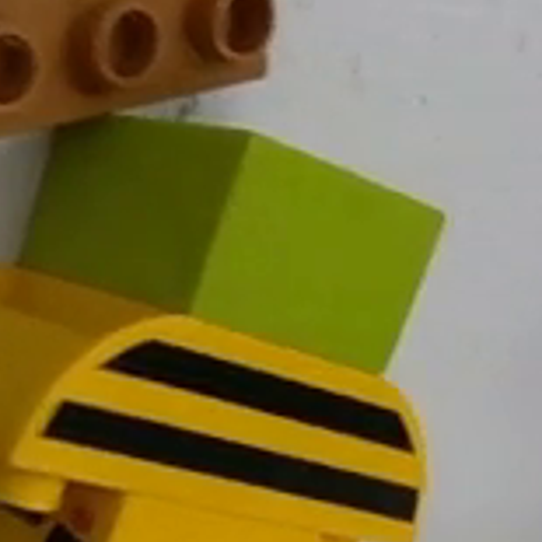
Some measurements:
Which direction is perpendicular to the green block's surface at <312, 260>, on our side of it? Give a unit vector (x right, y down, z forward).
x=0.69, y=0.18, z=-0.70
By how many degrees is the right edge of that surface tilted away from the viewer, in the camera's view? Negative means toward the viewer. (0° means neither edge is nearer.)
46
